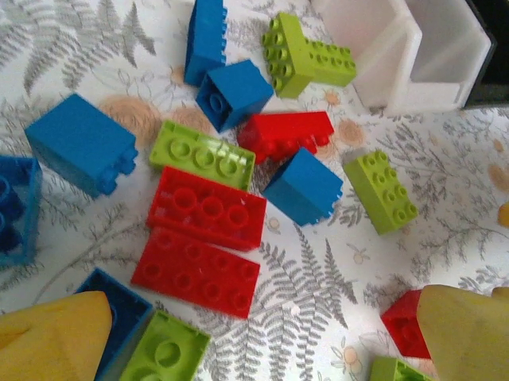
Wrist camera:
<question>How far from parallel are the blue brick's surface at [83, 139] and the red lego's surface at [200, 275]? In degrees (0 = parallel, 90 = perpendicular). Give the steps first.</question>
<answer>Normal (right, down, forward): x=0.40, y=-0.35, z=-0.85
Other normal: x=0.41, y=-0.33, z=-0.85
Result: 1 degree.</answer>
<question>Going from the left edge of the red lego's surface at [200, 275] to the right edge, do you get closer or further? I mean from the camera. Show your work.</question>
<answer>Normal (right, down, forward): x=0.41, y=-0.33, z=-0.85
Result: Further.</answer>
